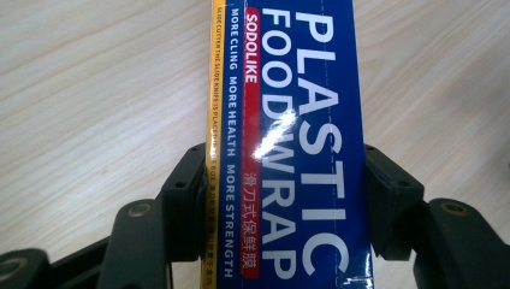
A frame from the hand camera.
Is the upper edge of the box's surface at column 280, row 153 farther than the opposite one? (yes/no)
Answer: yes
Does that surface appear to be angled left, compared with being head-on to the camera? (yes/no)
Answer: no
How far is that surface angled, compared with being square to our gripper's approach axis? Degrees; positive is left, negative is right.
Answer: -6
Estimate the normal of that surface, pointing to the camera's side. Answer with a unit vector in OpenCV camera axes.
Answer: x=0.09, y=-0.23, z=-0.97
